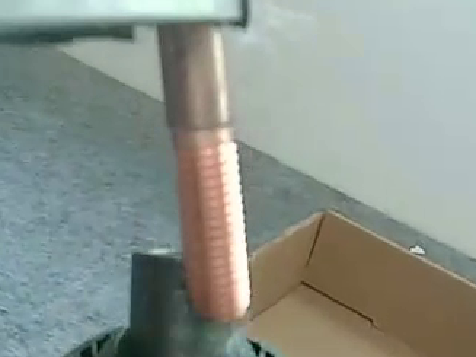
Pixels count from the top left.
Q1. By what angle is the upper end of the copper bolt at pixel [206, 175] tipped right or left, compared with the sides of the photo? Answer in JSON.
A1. {"direction": "left", "degrees": 7}

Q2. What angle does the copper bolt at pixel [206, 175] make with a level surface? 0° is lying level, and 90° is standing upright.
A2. 68 degrees.

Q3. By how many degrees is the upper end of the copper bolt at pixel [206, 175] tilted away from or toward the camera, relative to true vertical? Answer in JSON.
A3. {"direction": "away", "degrees": 11}

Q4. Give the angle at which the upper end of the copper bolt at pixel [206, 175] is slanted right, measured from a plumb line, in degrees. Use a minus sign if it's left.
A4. -19

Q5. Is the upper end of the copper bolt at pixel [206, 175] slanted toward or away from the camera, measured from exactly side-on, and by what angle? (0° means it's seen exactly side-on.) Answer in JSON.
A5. {"direction": "toward", "degrees": 14}

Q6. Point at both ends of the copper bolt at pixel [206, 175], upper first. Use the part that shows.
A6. [187, 24] and [224, 321]

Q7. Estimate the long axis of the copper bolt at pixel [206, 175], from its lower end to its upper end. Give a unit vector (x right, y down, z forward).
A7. x=-0.10, y=-0.97, z=-0.24

